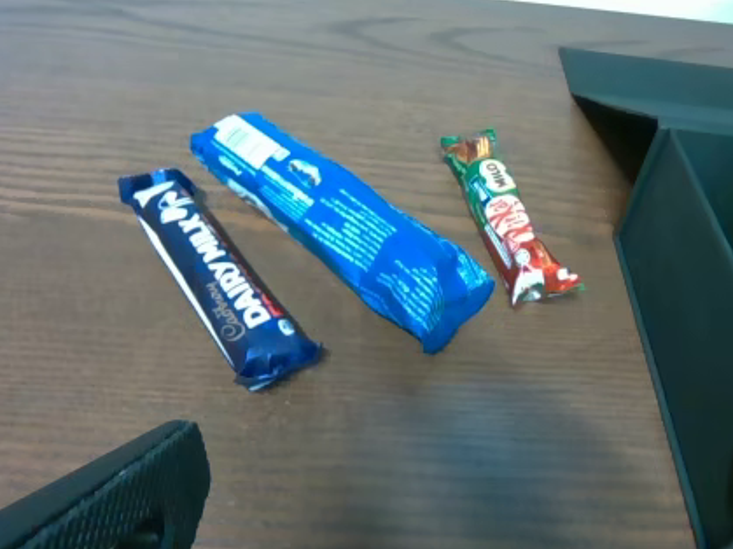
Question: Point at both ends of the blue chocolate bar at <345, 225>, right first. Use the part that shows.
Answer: <470, 322> and <207, 117>

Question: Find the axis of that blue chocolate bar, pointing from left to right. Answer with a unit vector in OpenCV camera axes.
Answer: [0.71, 0.58, -0.40]

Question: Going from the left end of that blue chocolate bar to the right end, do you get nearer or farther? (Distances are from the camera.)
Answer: nearer

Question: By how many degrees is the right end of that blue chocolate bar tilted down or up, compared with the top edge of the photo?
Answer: down by 38 deg

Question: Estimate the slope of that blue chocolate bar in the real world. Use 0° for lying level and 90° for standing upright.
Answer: 5 deg

